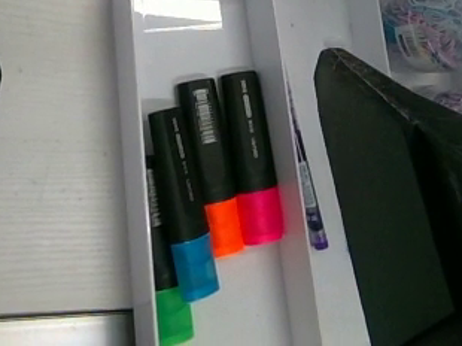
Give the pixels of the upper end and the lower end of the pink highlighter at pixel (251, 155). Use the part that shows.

(239, 72) and (264, 244)

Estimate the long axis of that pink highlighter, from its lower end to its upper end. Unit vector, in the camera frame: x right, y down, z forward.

(-0.14, -0.98, -0.16)

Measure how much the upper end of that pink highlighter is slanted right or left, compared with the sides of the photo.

9° left.

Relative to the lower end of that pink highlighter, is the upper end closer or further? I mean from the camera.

Closer.

